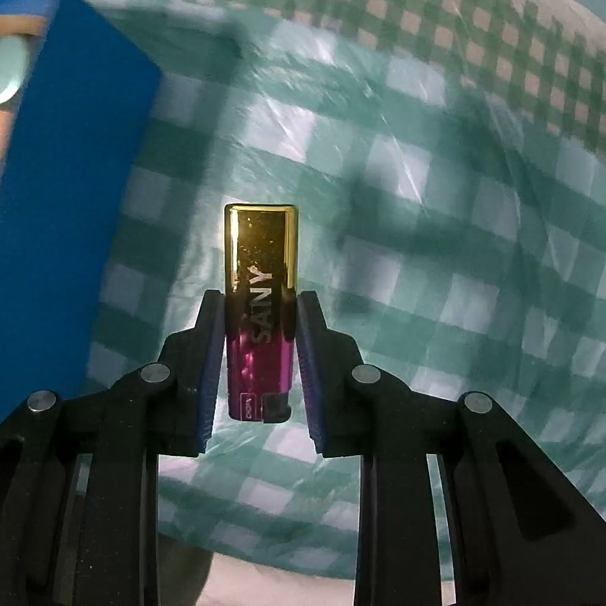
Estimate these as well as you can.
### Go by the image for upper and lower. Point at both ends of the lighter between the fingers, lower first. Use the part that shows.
(260, 423) and (259, 203)

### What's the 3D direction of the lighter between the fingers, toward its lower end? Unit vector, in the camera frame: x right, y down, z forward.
[-0.02, 0.95, 0.31]

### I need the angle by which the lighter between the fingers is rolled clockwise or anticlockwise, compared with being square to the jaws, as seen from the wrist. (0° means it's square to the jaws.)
Anticlockwise by 1°

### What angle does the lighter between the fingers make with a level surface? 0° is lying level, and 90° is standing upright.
3°

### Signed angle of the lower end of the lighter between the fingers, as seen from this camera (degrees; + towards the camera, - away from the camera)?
-21

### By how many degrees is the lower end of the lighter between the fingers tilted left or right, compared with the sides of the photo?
0°

